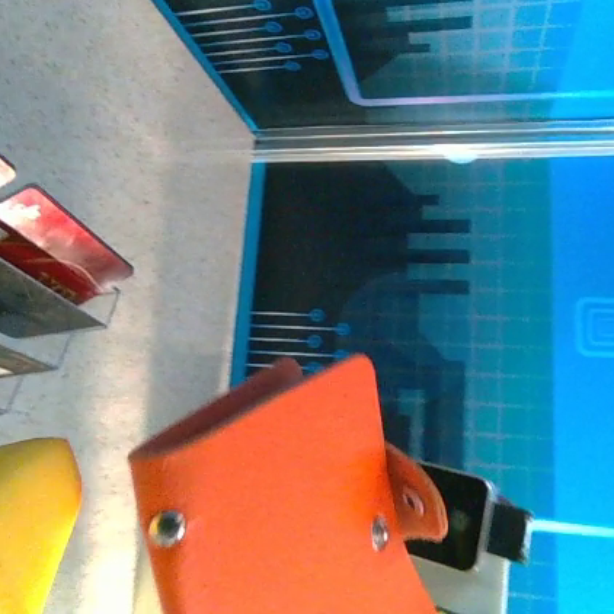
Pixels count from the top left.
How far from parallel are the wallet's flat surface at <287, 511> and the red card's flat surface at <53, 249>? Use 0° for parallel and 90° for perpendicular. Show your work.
Normal (right, down, forward): x=0.74, y=-0.01, z=-0.67
Other normal: x=0.48, y=0.76, z=-0.43
Result: 50 degrees
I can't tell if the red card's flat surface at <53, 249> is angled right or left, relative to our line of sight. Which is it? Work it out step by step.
Normal (right, down, forward): x=0.48, y=0.76, z=-0.43
Result: Right
